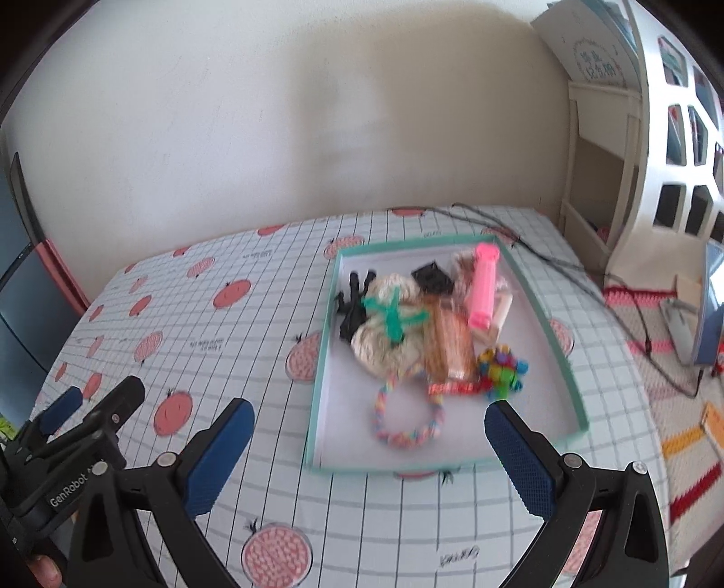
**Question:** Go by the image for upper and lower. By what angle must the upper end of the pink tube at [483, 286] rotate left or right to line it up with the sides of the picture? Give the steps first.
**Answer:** Ends: upper [487, 243]; lower [477, 329]
Result: turn it 7 degrees left

